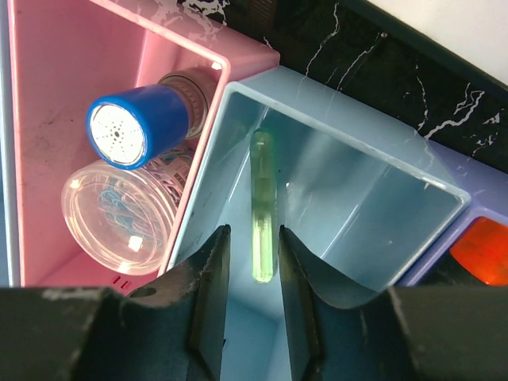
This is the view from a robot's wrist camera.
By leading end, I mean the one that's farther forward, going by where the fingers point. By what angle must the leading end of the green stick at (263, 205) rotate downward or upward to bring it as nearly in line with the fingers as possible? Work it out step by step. Ends: upper (261, 128); lower (265, 282)
Axis, lower to upper (right, down, forward): x=-0.03, y=-0.99, z=-0.16
Fingers: x=0.00, y=-0.76, z=0.65
Result: Turn it down by 50°
